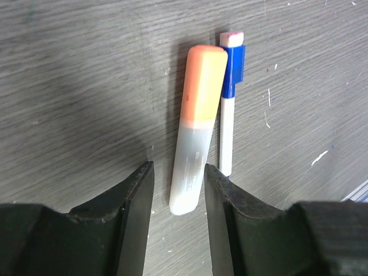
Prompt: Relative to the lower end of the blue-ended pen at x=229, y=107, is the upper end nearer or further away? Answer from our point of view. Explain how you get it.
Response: Ends: upper x=236, y=32; lower x=222, y=175
Axis, lower to upper (right, down, forward): [-0.03, -0.82, -0.57]
Result: nearer

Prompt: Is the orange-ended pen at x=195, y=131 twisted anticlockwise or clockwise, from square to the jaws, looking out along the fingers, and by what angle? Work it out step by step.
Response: Ends: upper x=207, y=45; lower x=183, y=215
Axis, lower to upper (right, down, forward): [0.10, -0.89, -0.45]
Fingers: [0.00, -0.76, 0.65]
Result: clockwise by 5 deg

